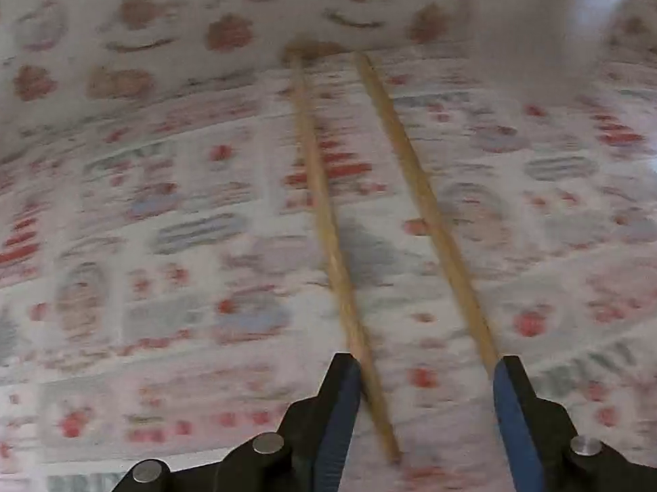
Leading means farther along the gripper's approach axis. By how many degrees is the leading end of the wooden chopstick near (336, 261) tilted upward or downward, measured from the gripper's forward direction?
41 degrees upward
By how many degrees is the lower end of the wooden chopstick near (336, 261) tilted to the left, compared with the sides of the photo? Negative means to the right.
-14
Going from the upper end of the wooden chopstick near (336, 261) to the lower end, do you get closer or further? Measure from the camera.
Closer
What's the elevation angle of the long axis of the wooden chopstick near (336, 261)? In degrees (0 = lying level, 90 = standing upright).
0 degrees
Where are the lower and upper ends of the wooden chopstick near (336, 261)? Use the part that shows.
(395, 463) and (292, 57)
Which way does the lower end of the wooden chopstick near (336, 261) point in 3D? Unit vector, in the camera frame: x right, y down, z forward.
(0.19, 0.78, -0.60)
